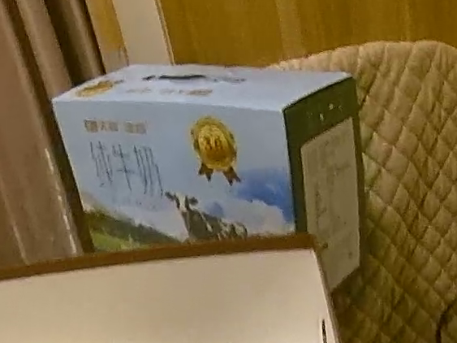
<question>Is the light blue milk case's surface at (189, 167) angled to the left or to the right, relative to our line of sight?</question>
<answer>left</answer>
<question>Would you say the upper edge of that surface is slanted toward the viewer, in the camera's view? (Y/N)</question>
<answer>Y</answer>
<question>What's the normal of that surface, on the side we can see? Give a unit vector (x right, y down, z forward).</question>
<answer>[-0.59, 0.35, -0.73]</answer>
